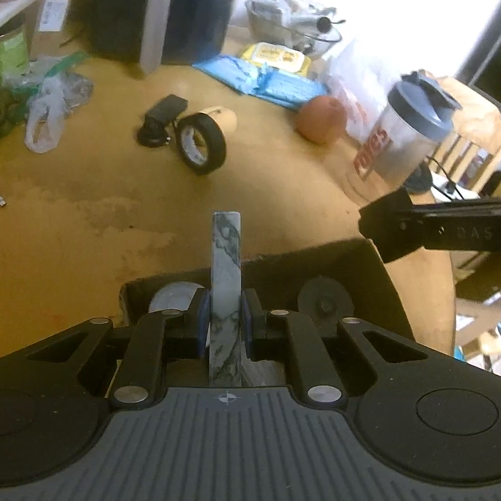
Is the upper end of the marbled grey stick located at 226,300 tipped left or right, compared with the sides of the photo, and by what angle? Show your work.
Ends: upper 227,212; lower 224,387
Result: 1 degree right

